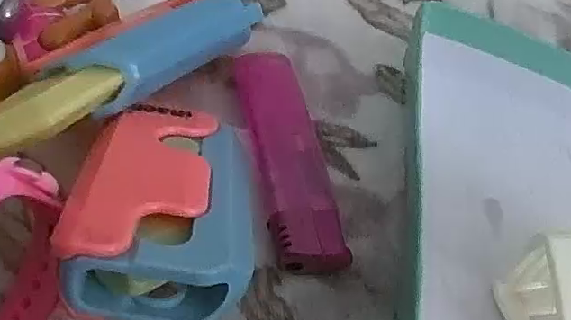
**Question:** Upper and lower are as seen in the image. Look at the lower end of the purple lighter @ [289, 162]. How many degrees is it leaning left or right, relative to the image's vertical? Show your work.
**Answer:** Ends: lower [319, 276]; upper [254, 51]
Result: 16 degrees right

